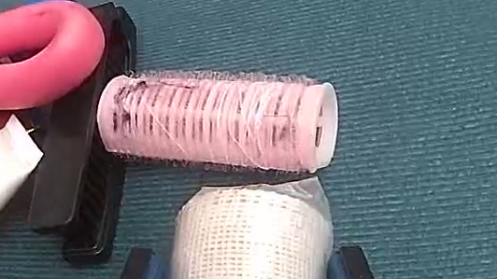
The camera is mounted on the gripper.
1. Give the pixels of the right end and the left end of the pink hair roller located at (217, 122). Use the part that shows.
(337, 129) and (97, 114)
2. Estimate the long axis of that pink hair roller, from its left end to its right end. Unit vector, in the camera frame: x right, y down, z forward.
x=0.92, y=0.07, z=-0.39
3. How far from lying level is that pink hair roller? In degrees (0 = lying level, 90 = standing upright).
0°
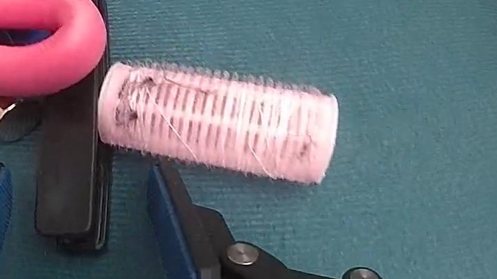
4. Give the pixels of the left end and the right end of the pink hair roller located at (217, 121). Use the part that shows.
(98, 99) and (335, 142)
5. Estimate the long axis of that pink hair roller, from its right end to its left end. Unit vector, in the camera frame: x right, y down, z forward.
x=-0.98, y=-0.19, z=-0.02
